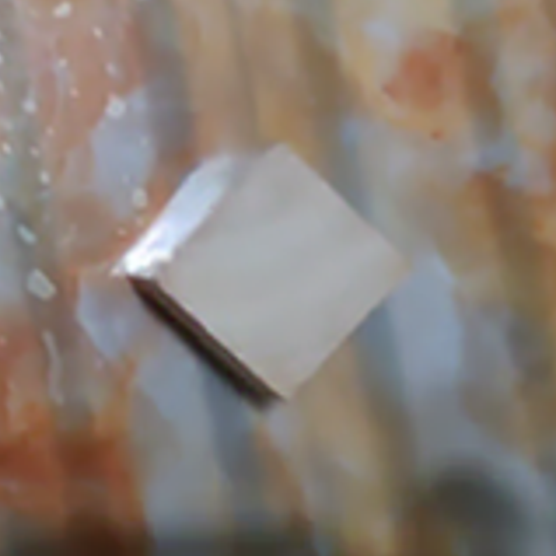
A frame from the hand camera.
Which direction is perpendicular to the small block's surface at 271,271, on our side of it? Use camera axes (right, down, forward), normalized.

x=0.21, y=0.05, z=-0.98

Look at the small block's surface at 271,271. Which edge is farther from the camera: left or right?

Right.

